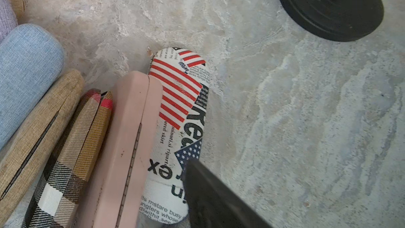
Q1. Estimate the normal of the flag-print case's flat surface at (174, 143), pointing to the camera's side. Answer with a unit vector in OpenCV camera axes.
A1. x=0.29, y=-0.20, z=-0.94

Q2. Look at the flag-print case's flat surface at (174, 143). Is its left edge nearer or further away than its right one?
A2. nearer

